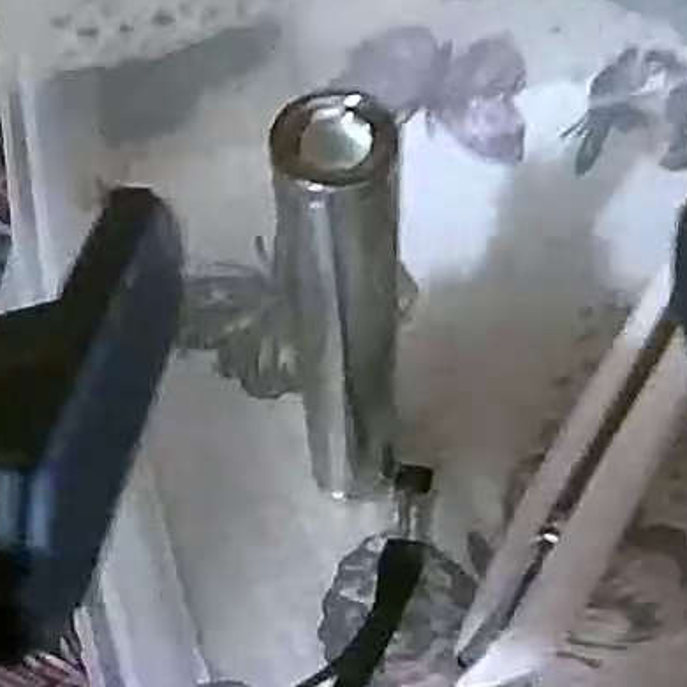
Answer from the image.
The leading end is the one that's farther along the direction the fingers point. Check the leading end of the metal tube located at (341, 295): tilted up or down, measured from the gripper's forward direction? down
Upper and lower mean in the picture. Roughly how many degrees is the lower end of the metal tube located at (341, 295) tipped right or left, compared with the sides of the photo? right by 3 degrees
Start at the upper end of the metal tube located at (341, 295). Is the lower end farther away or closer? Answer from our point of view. farther away
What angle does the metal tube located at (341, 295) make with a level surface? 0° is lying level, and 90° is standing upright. 88 degrees
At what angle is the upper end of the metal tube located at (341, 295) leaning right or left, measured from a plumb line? left by 1 degree
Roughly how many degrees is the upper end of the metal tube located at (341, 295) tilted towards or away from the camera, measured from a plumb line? away by 1 degree
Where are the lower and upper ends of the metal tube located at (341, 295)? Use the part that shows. (354, 499) and (330, 90)
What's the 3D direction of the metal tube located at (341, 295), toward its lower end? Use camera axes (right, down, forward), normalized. x=0.03, y=0.49, z=0.87
